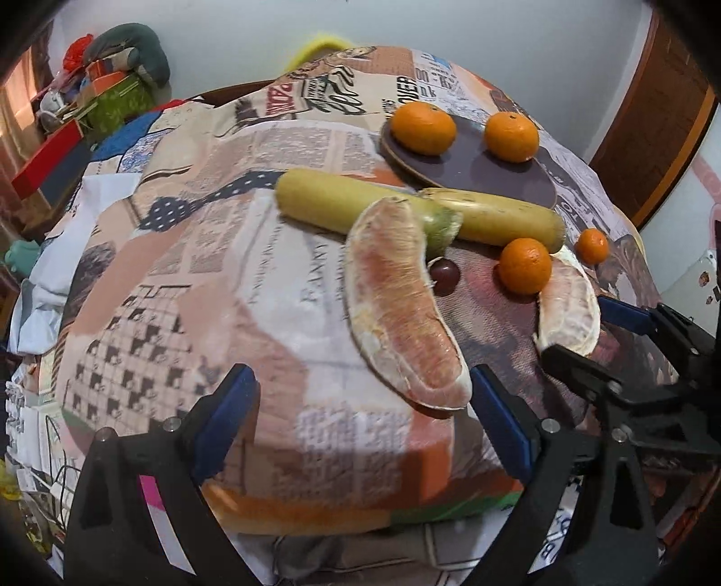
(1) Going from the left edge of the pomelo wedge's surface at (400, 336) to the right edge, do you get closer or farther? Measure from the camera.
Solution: closer
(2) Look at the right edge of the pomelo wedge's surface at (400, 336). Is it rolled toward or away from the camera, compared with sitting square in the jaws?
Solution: toward
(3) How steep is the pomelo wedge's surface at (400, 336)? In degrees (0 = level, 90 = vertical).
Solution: 37 degrees
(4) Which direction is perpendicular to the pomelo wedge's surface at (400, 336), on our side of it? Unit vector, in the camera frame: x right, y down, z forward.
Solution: x=-0.46, y=-0.15, z=-0.87
